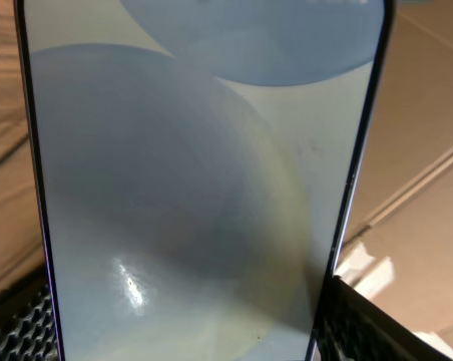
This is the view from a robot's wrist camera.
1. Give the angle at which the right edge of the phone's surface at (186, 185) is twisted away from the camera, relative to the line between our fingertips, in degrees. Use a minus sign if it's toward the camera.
-1
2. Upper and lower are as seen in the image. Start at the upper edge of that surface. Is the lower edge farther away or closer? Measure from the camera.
farther away
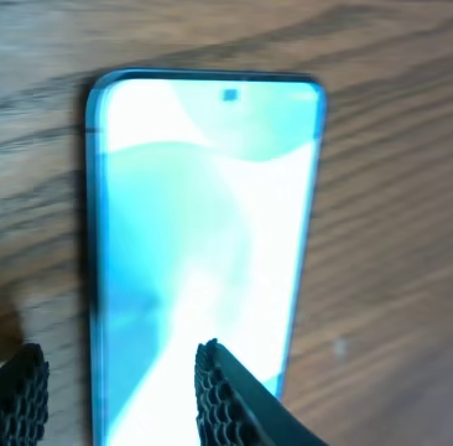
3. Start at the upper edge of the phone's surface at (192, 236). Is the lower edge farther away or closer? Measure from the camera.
farther away
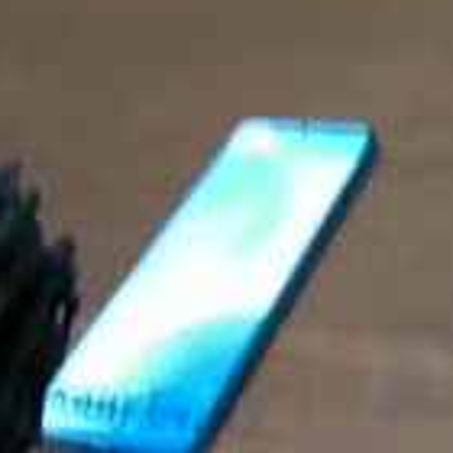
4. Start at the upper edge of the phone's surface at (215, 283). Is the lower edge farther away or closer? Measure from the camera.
closer
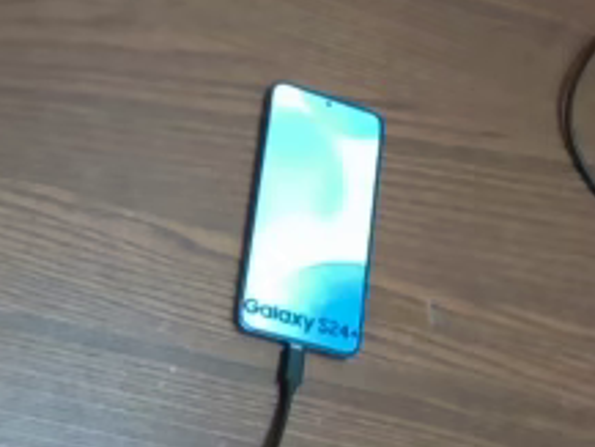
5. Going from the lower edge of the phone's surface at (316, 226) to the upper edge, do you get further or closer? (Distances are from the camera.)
further
